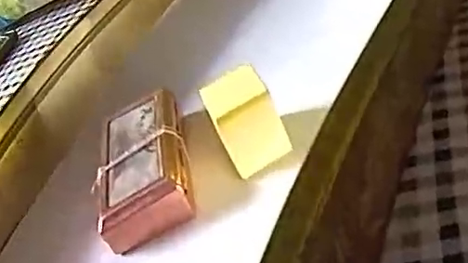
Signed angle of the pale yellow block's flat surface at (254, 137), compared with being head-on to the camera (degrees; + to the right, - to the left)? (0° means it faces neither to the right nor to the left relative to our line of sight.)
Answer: 16
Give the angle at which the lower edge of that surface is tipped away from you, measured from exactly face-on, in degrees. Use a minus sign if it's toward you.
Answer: 28
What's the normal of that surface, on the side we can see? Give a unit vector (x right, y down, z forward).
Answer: x=0.20, y=0.46, z=-0.87
